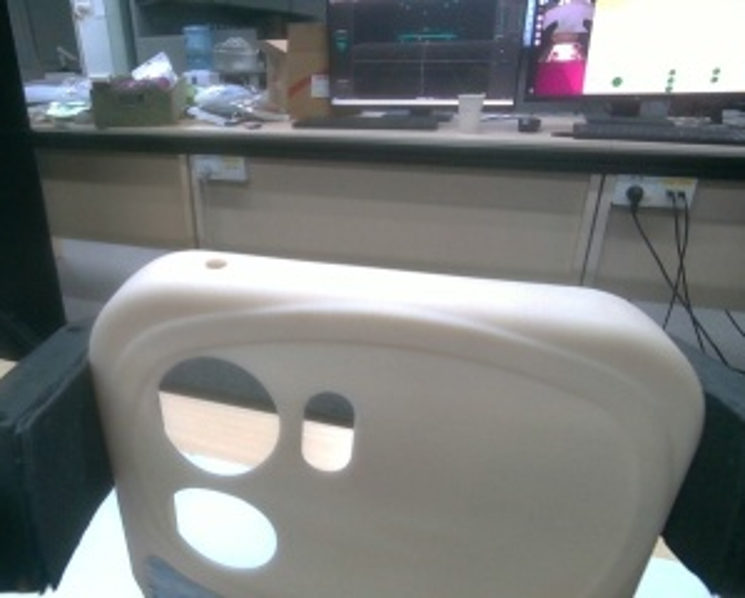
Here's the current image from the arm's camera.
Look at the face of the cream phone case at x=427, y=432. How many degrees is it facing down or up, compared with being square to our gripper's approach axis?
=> Down by 1 deg.
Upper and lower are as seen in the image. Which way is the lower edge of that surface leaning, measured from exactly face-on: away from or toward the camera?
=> Away.
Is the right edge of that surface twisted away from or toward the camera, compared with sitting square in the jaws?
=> Toward.
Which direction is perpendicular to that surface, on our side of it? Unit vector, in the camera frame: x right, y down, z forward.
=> (-0.07, 0.31, -0.95)
